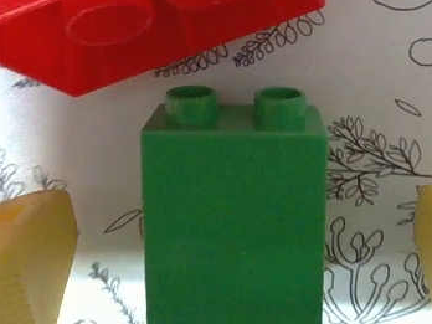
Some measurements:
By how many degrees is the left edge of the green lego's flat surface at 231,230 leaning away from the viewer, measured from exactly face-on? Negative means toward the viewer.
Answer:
3
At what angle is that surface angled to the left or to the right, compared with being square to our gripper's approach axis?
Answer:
2 deg to the left
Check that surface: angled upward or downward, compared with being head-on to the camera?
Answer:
downward
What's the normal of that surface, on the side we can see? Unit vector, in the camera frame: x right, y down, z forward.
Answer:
[-0.07, 0.41, -0.91]
